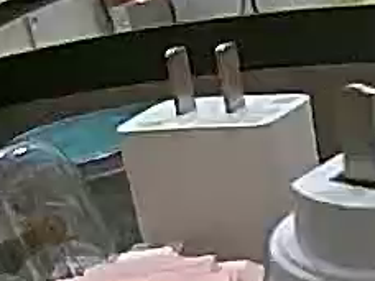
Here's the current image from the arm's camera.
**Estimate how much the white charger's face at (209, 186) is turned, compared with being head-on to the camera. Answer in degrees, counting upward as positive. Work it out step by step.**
Normal (right, down, forward): (-0.45, 0.10, -0.89)
Result: -9

